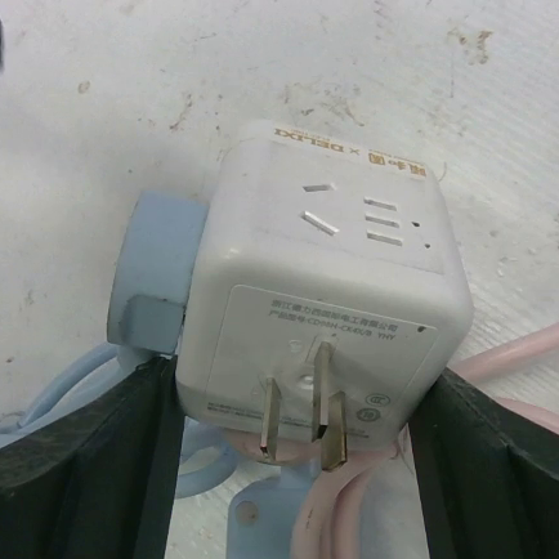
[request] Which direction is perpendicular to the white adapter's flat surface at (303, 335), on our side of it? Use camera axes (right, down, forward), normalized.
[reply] [-0.06, 0.60, -0.80]
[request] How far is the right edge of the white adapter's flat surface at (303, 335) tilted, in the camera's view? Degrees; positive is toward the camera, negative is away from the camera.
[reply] 2
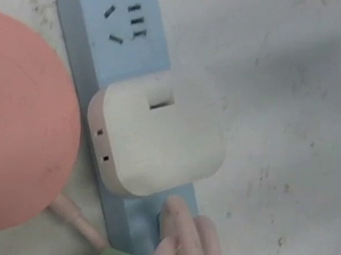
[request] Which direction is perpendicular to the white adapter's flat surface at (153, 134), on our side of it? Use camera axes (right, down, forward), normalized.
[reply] [0.58, -0.17, -0.80]
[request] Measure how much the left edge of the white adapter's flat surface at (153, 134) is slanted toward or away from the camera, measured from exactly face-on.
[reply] Toward the camera by 34 degrees
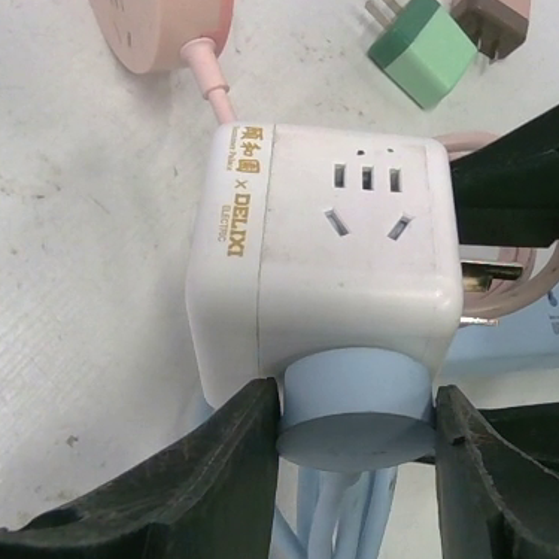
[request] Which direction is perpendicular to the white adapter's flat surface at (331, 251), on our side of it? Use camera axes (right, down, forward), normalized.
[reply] [0.01, -0.56, -0.83]
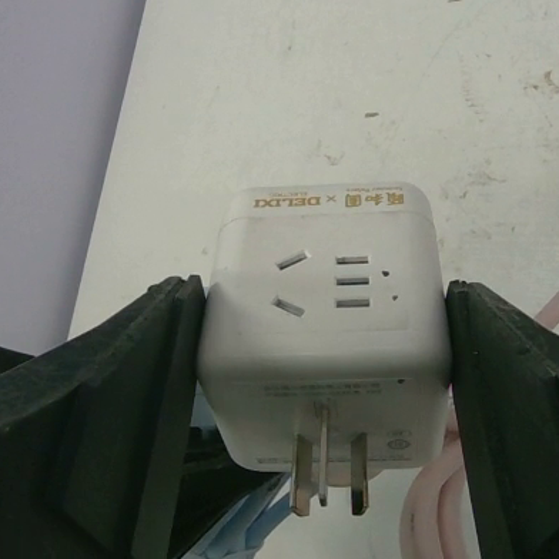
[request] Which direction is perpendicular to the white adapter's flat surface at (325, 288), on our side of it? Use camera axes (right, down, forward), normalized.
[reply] [-0.17, -0.56, -0.81]
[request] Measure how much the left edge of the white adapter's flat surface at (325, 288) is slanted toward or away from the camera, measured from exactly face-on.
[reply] Away from the camera by 8 degrees
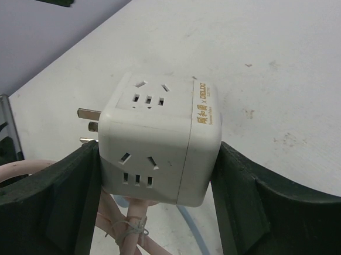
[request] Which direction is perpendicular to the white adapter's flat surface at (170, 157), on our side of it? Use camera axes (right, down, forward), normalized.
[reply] [-0.11, 0.52, -0.85]
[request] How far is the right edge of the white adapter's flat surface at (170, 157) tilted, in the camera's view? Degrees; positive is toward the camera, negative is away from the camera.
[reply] 8
